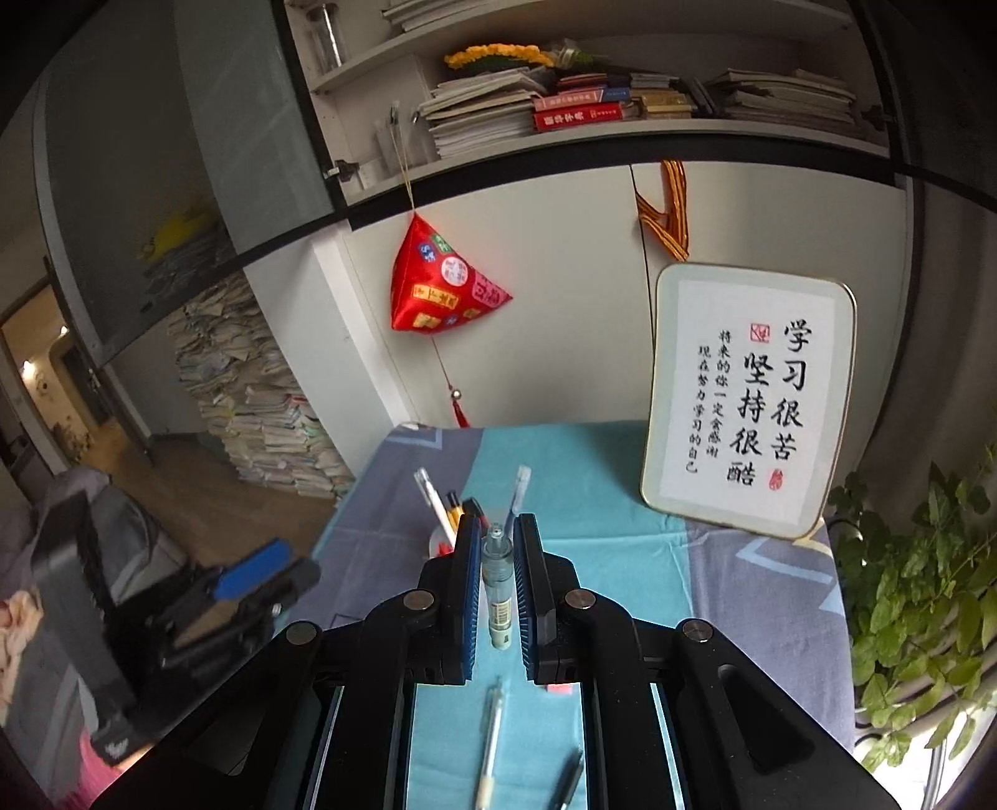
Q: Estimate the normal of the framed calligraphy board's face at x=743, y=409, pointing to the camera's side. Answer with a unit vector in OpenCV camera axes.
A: x=-0.58, y=0.19, z=-0.79
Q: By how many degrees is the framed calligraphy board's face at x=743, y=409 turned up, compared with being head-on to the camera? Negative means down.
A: -11
